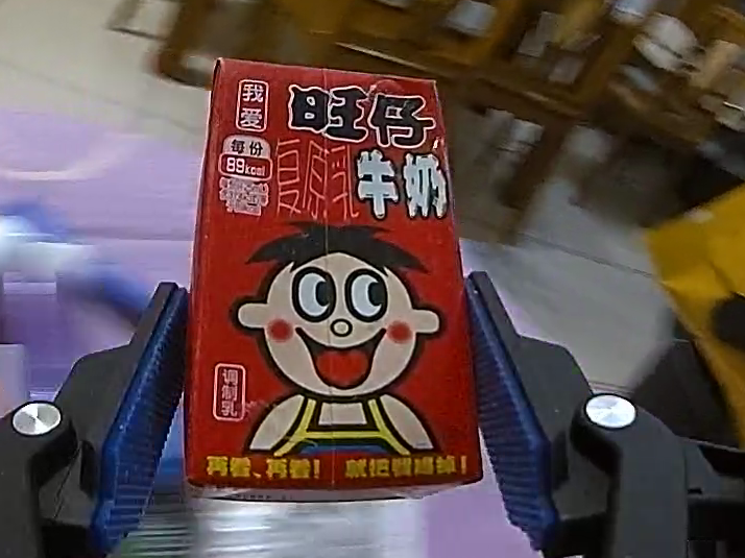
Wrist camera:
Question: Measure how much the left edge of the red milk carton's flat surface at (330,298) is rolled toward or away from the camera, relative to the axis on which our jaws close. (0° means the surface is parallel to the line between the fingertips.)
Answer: toward the camera by 7 degrees

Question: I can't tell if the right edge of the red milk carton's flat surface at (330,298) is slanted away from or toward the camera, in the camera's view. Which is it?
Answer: away from the camera

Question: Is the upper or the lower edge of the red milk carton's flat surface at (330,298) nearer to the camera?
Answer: the lower edge

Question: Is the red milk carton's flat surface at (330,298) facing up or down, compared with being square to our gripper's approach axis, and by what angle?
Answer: up by 45 degrees

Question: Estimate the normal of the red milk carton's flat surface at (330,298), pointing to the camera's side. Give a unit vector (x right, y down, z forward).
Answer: [0.21, -0.30, -0.93]

